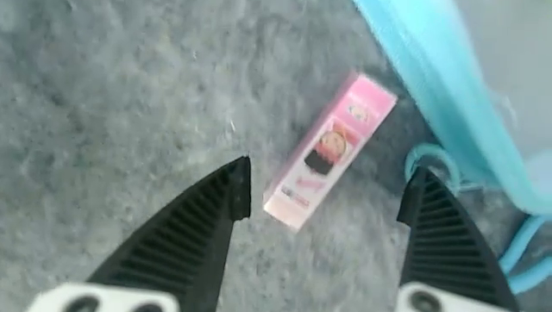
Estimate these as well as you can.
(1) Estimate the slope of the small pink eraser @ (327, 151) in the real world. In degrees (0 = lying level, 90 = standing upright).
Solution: 4 degrees
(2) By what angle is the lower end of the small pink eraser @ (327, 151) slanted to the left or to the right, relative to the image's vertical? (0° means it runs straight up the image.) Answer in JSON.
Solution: {"direction": "left", "degrees": 37}
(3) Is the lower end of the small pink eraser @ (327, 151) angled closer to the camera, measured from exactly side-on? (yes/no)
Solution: no
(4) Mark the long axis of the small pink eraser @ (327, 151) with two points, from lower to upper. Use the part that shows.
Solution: (277, 220) and (378, 83)
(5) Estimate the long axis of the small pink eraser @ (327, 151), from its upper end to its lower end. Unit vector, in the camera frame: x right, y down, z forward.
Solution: x=-0.55, y=0.77, z=0.33
